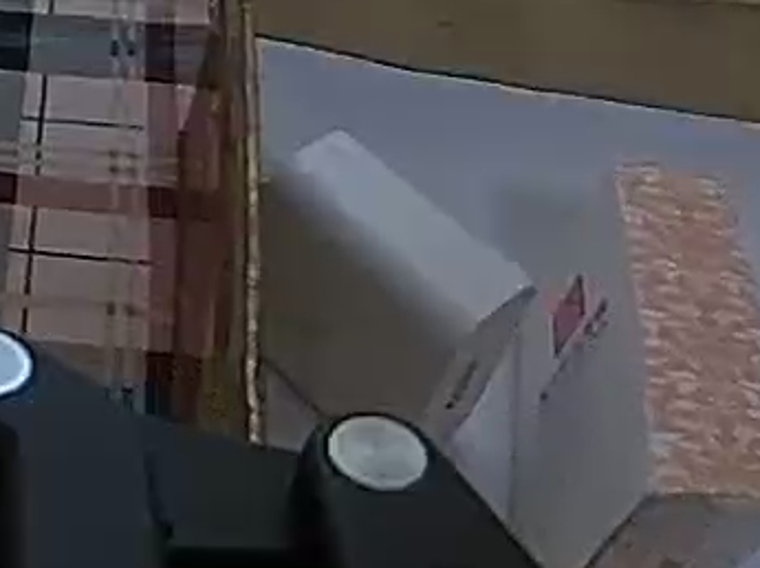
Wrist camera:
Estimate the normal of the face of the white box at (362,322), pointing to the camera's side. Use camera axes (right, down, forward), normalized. [-0.59, 0.34, -0.73]
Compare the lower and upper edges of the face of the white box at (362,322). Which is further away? lower
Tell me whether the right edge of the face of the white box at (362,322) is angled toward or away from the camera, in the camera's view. toward
